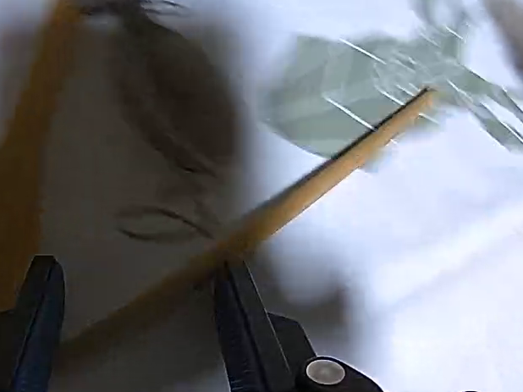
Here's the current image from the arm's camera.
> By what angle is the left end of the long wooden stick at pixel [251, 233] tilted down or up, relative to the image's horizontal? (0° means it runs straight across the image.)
down by 36 degrees
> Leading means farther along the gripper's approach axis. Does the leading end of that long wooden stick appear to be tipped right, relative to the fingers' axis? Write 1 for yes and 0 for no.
1
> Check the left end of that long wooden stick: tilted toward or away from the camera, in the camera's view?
toward the camera
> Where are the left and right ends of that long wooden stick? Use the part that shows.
[57, 361] and [432, 89]
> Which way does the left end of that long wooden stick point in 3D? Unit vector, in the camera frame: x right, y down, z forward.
x=-0.74, y=0.52, z=-0.41
